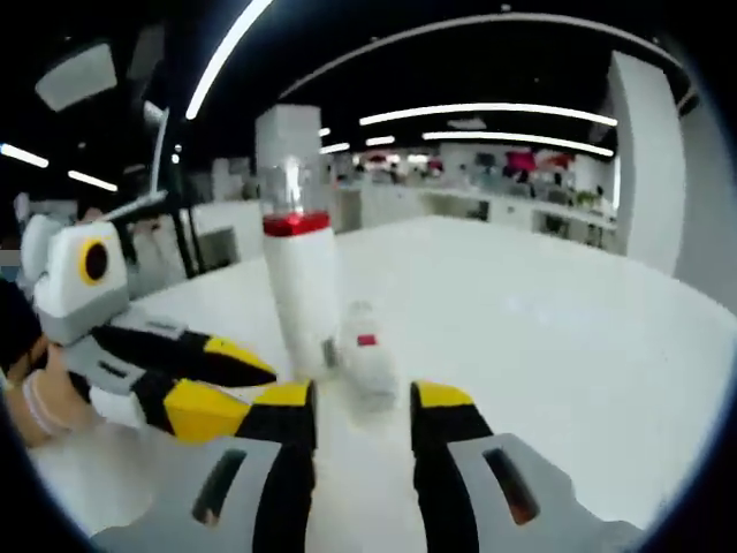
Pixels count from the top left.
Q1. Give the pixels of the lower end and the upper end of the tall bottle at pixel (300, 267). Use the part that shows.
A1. (321, 378) and (289, 155)

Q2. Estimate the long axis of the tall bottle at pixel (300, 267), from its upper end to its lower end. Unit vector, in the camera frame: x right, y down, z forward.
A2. x=0.06, y=0.95, z=0.30

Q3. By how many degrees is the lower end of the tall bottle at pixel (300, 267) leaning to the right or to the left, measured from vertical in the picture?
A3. 8° to the right

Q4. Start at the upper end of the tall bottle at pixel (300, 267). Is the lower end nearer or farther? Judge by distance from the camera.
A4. Farther

